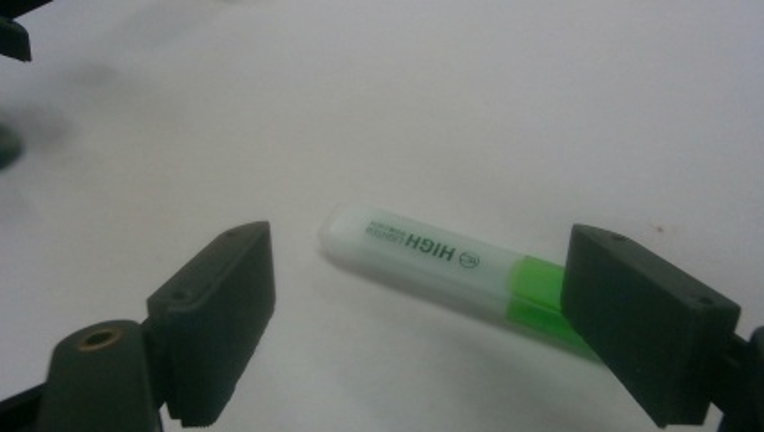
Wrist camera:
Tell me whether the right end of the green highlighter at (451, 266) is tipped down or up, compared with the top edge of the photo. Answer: down
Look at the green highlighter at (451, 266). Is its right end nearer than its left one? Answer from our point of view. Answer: yes
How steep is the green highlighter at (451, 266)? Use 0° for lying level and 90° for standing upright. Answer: 1°
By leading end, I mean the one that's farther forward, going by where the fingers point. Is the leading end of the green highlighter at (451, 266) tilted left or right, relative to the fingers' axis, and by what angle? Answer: 61° left
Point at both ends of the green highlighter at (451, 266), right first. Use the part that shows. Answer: (596, 318) and (324, 220)
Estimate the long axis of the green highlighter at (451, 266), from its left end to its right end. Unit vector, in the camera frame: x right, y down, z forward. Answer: [0.87, 0.29, -0.40]
